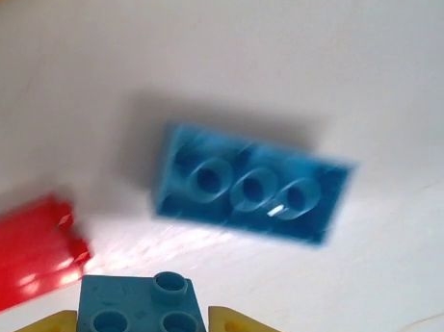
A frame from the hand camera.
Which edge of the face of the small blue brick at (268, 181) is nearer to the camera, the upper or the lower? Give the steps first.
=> Normal (right, down, forward): x=0.28, y=0.17, z=-0.94
Result: the upper edge
